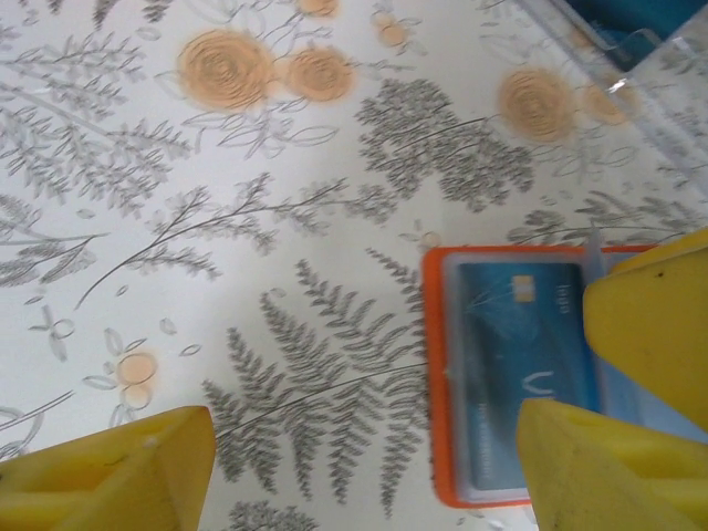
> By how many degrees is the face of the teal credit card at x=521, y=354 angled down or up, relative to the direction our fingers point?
Up by 38°.
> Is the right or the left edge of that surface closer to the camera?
The left edge.
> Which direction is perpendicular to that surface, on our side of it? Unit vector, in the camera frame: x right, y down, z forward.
x=0.09, y=-0.22, z=-0.97
